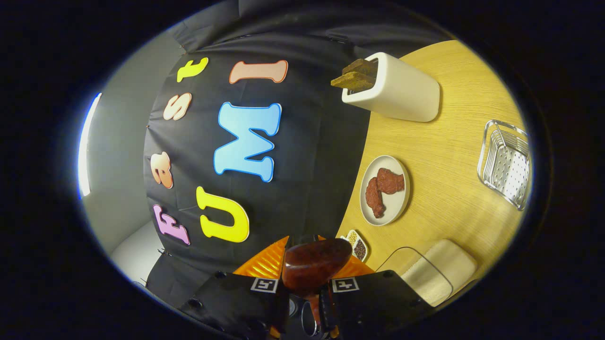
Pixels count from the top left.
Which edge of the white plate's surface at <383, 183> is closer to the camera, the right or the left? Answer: right
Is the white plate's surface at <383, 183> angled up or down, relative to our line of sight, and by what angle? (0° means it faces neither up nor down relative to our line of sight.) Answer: 6° up
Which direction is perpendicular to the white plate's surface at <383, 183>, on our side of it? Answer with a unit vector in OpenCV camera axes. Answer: x=-0.97, y=-0.11, z=-0.20
